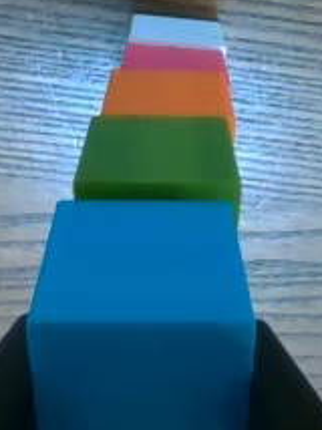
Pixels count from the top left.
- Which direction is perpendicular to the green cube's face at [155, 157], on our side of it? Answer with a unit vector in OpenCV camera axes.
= [0.02, -0.81, -0.58]
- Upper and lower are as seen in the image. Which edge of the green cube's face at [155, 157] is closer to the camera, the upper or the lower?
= the lower edge
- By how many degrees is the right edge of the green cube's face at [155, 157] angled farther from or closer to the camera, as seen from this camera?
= farther from the camera by 1°
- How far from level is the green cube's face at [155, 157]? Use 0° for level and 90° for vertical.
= 85°
